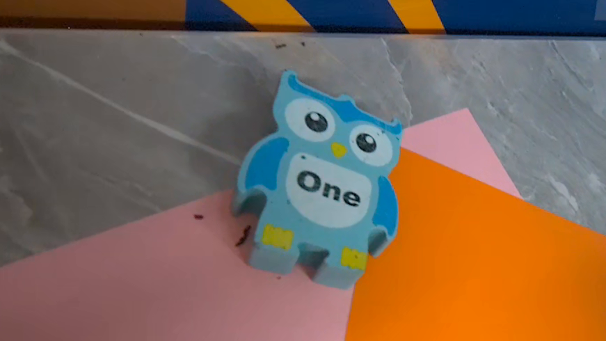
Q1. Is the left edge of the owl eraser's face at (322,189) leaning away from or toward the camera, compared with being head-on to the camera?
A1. toward the camera

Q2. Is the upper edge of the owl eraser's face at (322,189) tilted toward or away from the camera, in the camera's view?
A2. away from the camera

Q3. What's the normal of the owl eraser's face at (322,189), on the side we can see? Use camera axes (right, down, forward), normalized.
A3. x=0.23, y=-0.47, z=-0.85

